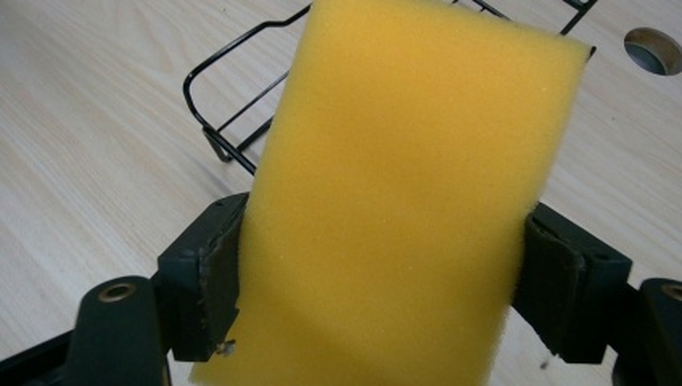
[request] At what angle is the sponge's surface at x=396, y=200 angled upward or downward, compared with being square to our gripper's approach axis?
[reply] 15° up.
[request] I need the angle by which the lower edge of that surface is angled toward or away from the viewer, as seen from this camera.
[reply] 4° away.
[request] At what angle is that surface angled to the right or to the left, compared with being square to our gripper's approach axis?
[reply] 3° left.
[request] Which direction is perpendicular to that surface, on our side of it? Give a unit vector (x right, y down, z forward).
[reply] [-0.05, 0.05, -1.00]
